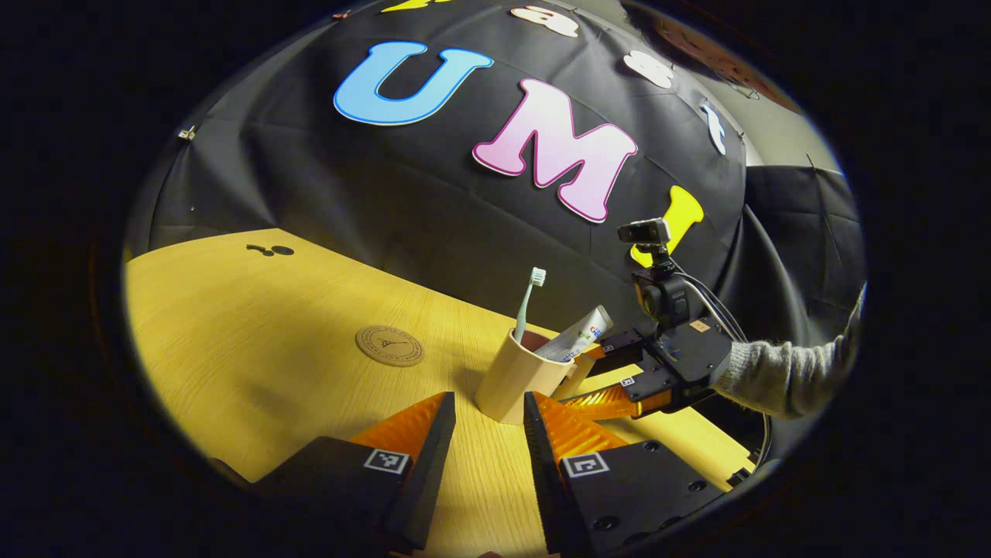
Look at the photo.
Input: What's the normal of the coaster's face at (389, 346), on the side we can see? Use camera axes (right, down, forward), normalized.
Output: [0.43, -0.89, -0.14]
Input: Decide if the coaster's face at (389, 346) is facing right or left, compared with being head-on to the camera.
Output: Right
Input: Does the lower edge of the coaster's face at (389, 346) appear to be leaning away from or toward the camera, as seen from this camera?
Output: Toward
